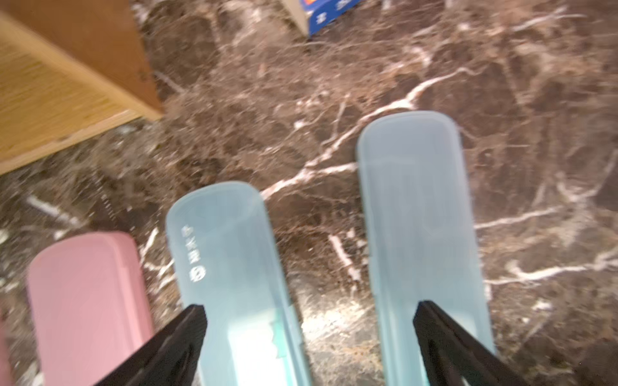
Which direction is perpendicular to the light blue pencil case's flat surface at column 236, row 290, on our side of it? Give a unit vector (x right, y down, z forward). x=-0.02, y=-0.10, z=-1.00
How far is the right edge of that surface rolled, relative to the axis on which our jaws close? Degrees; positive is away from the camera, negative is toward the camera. -2
